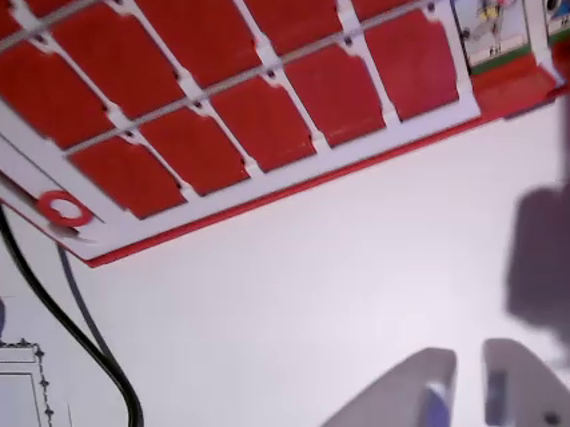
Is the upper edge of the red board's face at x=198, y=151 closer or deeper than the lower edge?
closer
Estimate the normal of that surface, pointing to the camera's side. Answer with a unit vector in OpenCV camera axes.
x=-0.05, y=0.64, z=-0.77
